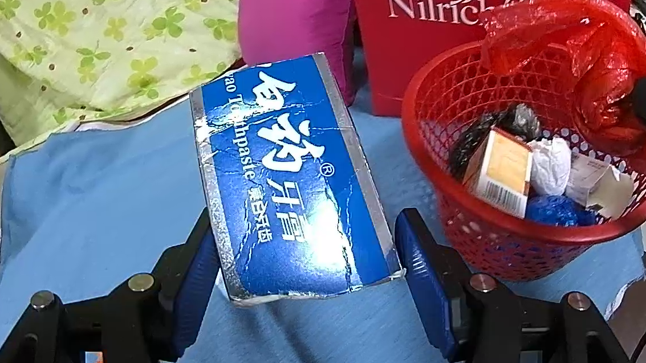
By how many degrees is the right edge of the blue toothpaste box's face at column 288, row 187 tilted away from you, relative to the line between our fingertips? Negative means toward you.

4

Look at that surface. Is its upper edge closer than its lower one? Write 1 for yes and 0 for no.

0

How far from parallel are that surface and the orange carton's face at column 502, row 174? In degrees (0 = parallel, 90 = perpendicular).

10 degrees

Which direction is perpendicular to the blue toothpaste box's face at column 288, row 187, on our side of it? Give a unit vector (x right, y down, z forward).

x=0.12, y=-0.34, z=-0.93

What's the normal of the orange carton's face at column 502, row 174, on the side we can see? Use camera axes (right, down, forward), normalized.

x=0.12, y=-0.49, z=-0.86

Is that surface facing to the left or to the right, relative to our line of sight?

To the right

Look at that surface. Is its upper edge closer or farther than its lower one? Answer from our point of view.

Farther

